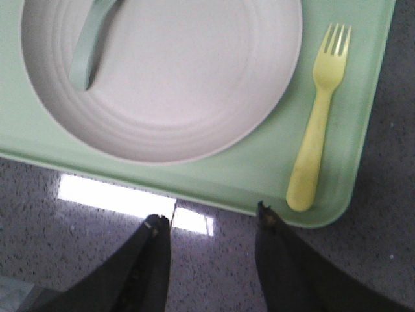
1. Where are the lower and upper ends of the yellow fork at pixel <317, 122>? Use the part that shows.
<298, 211> and <339, 24>
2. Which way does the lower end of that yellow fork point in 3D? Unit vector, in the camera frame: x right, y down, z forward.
x=-0.23, y=0.97, z=-0.05
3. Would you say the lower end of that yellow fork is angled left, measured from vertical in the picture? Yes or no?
yes
